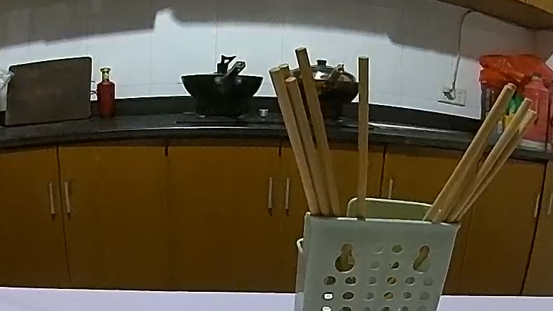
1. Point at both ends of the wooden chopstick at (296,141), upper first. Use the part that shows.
(274,68) and (316,215)
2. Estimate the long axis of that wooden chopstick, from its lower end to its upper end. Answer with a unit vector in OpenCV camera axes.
(-0.26, -0.83, -0.49)
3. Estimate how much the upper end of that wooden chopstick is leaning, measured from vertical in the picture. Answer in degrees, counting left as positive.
16
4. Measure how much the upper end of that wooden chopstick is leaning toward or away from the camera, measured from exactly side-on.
toward the camera by 29 degrees
